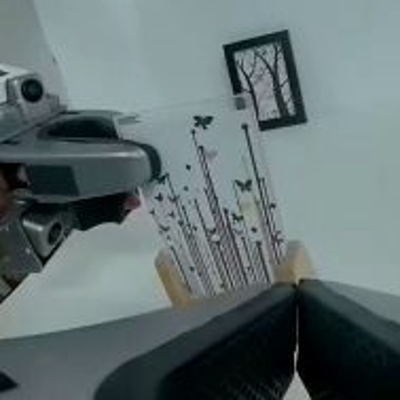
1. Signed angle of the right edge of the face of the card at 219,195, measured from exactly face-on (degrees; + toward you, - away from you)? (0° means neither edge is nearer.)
27
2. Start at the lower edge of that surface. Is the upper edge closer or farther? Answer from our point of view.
Closer.
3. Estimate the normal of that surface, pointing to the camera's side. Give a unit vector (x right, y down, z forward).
x=-0.44, y=0.51, z=-0.74
